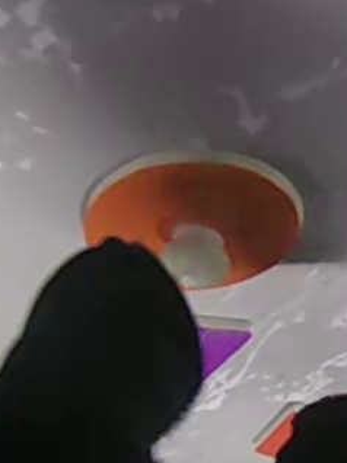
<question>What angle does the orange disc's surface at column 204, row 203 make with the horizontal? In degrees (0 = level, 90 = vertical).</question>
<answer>1°</answer>
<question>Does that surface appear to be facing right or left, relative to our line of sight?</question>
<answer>left</answer>
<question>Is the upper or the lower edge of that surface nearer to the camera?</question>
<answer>upper</answer>
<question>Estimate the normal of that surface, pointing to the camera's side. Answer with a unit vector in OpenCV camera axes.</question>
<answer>[-0.18, 0.77, -0.61]</answer>
